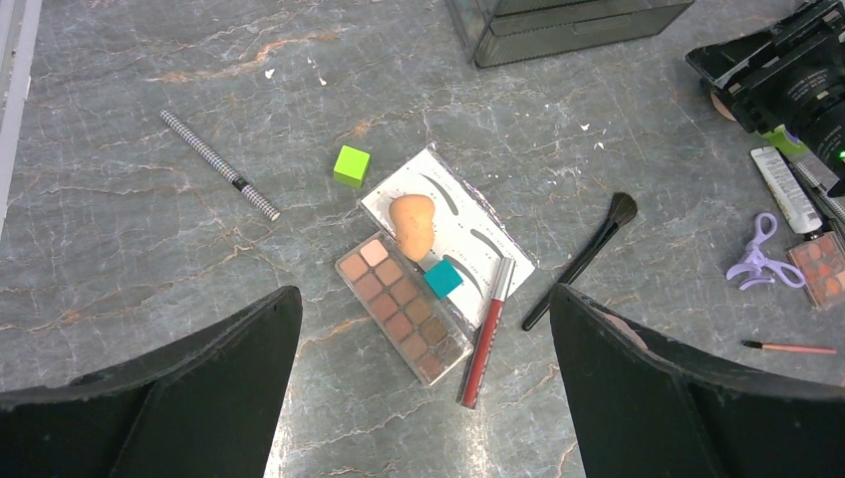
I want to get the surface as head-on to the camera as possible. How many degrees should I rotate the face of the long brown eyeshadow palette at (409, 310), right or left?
Turn it left by 8°.
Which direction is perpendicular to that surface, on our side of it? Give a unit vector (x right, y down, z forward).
x=0.17, y=-0.22, z=-0.96
